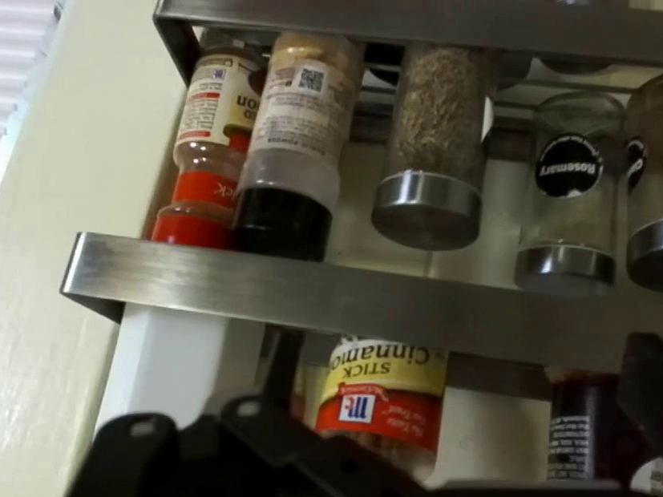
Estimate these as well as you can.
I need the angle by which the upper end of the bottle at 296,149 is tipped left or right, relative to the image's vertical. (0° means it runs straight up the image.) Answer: right by 12°
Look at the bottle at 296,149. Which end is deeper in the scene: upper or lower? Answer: upper
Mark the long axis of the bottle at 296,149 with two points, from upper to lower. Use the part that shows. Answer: 321,31 and 273,257
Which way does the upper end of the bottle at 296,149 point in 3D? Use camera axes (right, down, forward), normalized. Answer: (0.18, -0.94, 0.30)
